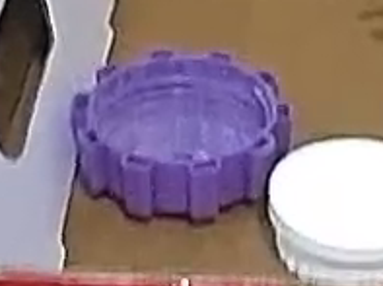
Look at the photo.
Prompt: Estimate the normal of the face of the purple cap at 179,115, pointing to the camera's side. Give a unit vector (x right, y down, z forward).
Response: [-0.02, -0.80, -0.60]

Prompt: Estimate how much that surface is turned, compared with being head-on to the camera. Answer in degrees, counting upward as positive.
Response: 54

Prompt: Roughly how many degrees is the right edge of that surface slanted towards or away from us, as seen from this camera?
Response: Towards by 3°.

